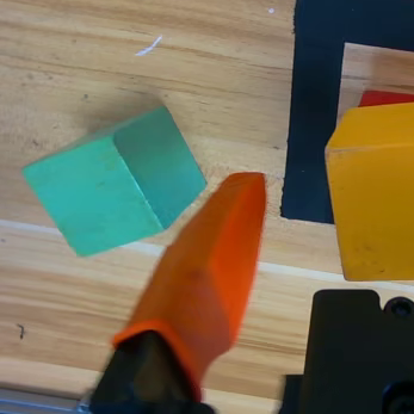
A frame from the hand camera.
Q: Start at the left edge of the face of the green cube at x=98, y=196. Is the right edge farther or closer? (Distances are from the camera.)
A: closer
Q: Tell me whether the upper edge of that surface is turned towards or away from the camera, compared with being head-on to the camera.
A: towards
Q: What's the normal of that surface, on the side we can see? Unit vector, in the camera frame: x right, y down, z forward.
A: (-0.37, 0.45, -0.82)
